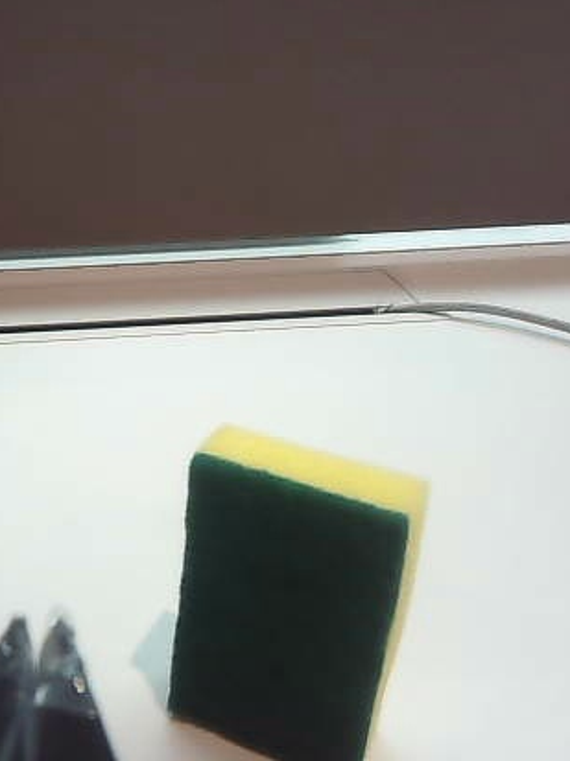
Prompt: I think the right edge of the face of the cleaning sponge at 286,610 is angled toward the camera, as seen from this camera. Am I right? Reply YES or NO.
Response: YES

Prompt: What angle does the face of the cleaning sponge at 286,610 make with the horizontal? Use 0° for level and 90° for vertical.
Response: 83°.

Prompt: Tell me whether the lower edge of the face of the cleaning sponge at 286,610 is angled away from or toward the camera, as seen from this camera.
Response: Away from the camera.

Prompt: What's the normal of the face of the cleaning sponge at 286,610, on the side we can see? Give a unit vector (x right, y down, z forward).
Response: (-0.30, 0.31, -0.90)

